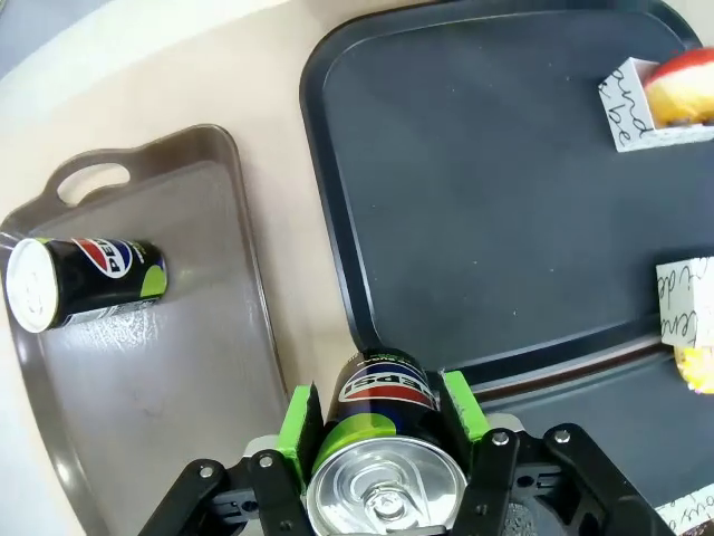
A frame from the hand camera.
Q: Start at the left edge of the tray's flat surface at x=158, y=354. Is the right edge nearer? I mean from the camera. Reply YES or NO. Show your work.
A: Normal (right, down, forward): (-0.12, 0.06, -0.99)
Result: YES
